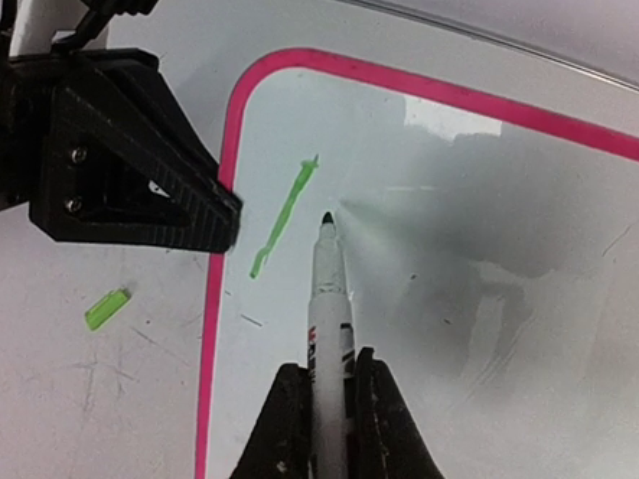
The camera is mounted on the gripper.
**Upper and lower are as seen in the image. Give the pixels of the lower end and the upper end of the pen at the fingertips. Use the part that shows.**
(329, 478) and (329, 212)

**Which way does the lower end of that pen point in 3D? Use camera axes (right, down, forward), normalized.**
x=-0.02, y=0.53, z=-0.84

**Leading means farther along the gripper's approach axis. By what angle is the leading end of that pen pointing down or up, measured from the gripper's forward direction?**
6 degrees down

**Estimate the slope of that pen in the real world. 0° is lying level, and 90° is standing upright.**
28 degrees

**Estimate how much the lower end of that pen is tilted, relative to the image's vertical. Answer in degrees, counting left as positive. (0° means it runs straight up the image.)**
0

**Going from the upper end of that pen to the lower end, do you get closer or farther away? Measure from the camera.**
closer

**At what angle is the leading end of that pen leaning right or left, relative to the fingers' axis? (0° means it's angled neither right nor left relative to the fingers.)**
0 degrees

